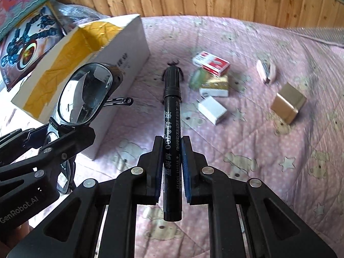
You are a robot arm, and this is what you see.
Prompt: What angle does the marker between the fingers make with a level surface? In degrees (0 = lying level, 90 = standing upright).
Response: 9 degrees.

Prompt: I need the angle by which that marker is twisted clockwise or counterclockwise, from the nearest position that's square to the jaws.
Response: 0 degrees.

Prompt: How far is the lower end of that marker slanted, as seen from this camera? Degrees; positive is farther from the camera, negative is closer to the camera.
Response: -17

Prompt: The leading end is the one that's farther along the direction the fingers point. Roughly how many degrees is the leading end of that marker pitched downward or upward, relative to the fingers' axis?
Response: 46 degrees up.

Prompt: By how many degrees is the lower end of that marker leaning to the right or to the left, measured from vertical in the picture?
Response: 0 degrees.

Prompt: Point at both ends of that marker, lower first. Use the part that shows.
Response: [172, 221] and [172, 65]

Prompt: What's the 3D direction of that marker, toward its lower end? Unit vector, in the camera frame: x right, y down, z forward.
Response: (0.00, 0.95, -0.31)

